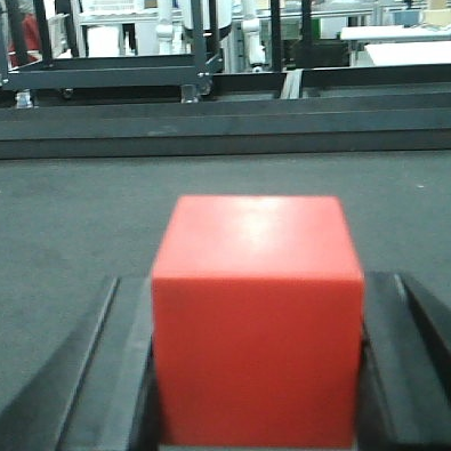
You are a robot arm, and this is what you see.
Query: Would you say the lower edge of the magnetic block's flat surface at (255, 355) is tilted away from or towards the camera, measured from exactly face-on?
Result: Away
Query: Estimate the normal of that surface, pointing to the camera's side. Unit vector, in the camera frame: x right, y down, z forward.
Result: [-0.03, 0.49, -0.87]
